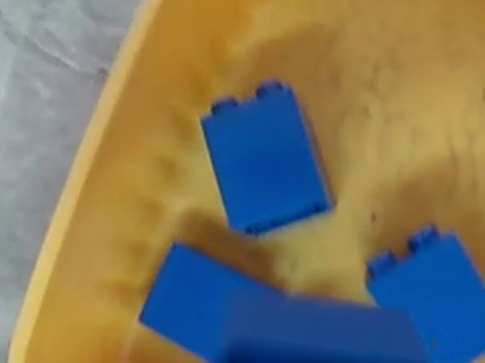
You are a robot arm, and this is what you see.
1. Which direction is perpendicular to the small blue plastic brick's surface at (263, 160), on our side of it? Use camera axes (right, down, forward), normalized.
x=-0.23, y=-0.14, z=-0.96
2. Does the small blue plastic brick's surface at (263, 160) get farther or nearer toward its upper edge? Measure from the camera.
farther
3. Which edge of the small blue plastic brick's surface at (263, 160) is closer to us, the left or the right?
the right edge
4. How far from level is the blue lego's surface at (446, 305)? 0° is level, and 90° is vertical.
0°
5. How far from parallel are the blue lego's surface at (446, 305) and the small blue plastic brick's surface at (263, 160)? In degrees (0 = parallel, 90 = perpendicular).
1°
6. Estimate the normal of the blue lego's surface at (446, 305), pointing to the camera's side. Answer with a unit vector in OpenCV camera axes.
x=-0.21, y=-0.13, z=-0.97
